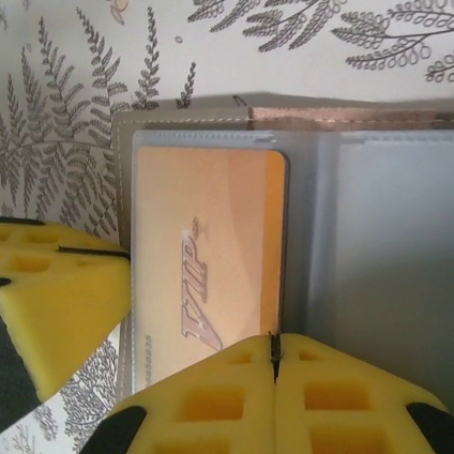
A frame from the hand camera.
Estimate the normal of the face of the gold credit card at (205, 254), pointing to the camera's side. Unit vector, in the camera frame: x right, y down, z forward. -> x=-0.72, y=0.10, z=-0.68
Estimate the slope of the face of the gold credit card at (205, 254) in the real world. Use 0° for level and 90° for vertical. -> 4°
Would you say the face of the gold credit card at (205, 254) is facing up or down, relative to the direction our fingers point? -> Up
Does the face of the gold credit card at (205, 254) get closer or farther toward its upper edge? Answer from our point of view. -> Closer
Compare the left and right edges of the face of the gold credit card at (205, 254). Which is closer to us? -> Right
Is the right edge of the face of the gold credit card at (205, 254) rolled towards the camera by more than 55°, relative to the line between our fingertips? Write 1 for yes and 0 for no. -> 0
